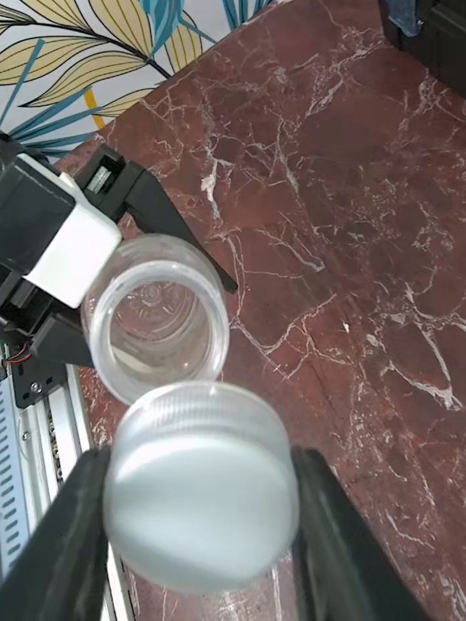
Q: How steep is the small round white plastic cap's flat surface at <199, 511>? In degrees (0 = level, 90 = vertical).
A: 42 deg
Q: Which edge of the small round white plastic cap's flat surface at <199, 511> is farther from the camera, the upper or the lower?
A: lower
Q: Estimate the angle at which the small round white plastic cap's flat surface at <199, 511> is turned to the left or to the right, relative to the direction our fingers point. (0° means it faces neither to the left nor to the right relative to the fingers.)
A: 2 deg left
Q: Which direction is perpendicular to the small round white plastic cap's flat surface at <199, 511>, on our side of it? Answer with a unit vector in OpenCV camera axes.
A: (0.02, 0.31, -0.95)
